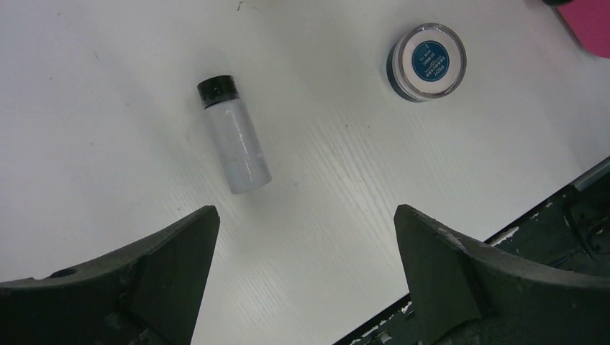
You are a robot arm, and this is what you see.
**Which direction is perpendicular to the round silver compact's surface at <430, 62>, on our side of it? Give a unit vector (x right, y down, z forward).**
x=0.14, y=0.06, z=-0.99

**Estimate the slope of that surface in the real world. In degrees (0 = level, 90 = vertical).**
1 degree

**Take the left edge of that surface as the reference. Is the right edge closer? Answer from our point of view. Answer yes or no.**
No

